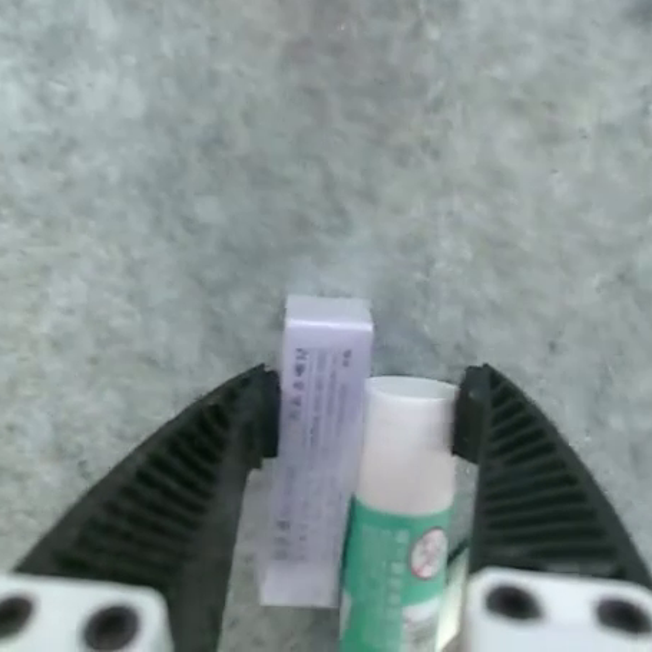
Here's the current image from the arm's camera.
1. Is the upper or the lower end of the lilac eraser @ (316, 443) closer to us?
upper
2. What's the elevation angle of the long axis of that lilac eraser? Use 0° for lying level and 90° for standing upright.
2°
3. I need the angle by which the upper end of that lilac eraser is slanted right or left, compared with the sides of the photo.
right by 6°
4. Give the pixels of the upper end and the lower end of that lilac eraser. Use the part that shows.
(331, 295) and (300, 608)
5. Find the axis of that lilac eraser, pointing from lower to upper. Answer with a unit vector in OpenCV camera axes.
(0.09, -0.94, -0.33)
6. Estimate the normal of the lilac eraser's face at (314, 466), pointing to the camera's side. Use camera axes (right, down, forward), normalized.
(-0.03, 0.33, -0.94)
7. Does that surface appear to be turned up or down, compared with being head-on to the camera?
down
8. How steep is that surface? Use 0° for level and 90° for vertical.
3°
